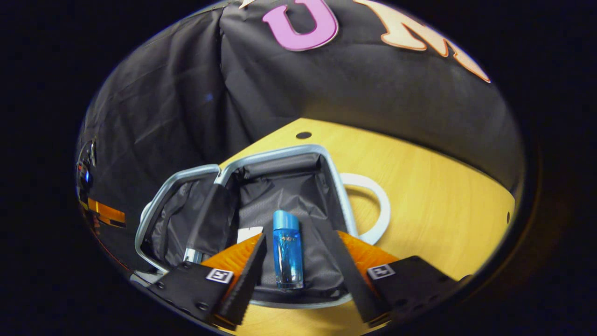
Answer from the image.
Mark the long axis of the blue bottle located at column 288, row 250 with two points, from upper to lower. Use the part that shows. column 285, row 209 and column 292, row 290
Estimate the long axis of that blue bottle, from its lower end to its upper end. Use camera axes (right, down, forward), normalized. x=-0.10, y=-0.66, z=0.74
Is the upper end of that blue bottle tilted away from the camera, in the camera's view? yes
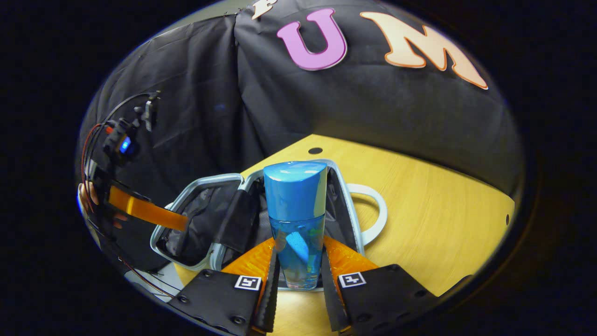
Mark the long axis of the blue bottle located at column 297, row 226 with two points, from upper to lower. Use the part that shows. column 294, row 161 and column 300, row 290
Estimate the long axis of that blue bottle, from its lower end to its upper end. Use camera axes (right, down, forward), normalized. x=-0.03, y=-0.98, z=-0.19
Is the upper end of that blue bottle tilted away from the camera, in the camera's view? no
